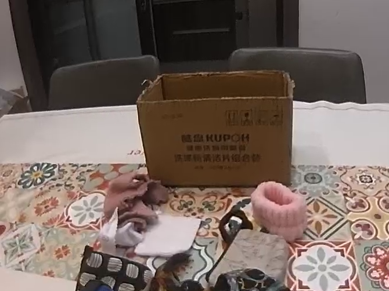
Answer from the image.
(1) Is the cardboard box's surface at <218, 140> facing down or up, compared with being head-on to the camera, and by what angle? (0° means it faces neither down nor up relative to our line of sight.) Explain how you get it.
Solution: Normal (right, down, forward): (-0.19, 0.47, -0.86)
Result: 28 deg down
